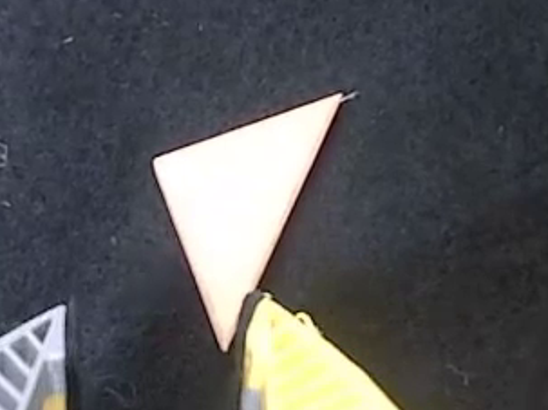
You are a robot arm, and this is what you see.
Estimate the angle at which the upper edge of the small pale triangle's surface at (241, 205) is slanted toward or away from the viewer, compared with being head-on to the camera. 4 degrees away
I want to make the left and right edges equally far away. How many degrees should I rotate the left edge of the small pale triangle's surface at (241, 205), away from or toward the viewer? turn it 9 degrees away from the viewer
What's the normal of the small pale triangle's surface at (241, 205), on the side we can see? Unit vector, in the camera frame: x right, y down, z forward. [0.19, -0.07, -0.98]
